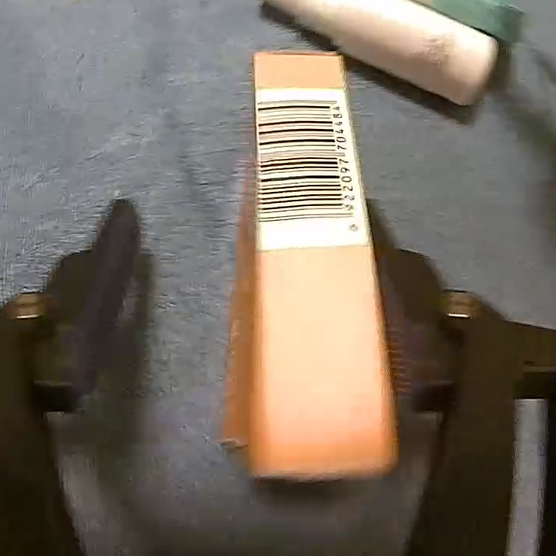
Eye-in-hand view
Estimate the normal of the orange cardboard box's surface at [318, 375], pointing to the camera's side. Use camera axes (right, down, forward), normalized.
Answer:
(0.03, -0.42, -0.91)
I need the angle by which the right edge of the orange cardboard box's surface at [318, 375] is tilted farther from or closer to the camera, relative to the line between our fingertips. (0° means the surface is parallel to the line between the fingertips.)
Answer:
3° closer
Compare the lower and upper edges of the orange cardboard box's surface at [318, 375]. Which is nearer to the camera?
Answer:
lower
